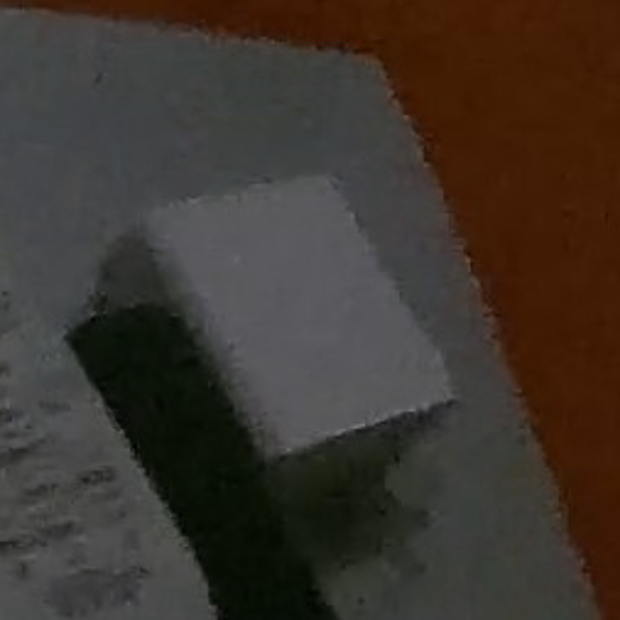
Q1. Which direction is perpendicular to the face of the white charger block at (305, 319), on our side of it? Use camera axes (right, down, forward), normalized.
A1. [0.46, -0.53, -0.71]

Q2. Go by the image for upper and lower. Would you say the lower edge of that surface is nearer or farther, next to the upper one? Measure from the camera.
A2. Nearer.

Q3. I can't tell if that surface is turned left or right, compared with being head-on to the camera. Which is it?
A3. Right.

